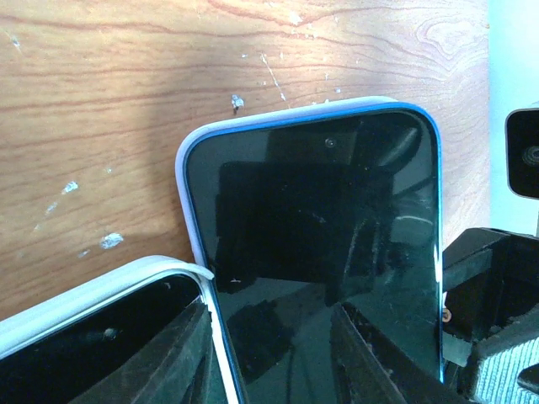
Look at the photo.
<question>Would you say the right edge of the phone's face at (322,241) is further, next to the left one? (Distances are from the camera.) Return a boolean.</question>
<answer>true</answer>
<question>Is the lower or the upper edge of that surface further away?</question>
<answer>lower</answer>
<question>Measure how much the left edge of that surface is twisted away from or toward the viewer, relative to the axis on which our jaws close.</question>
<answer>14 degrees toward</answer>
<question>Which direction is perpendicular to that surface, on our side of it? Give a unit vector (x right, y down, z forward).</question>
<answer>x=0.24, y=0.18, z=-0.95</answer>
